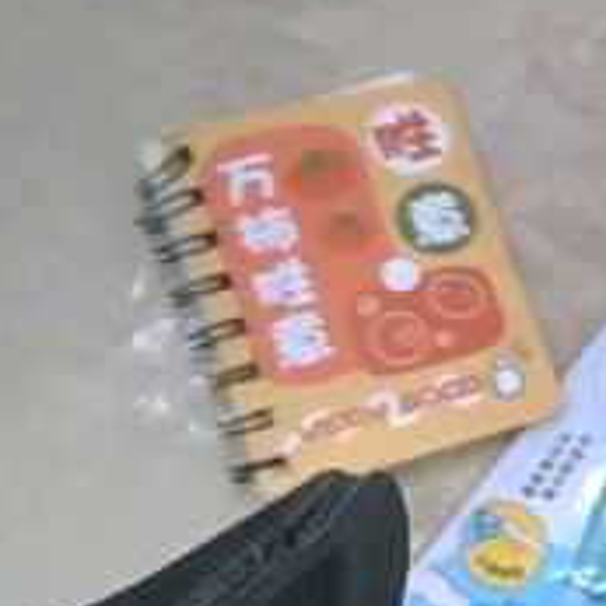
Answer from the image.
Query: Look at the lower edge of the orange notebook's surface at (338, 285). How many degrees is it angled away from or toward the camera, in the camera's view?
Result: Toward by 22°
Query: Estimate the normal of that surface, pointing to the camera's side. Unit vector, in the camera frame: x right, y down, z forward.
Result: x=0.01, y=-0.37, z=-0.93
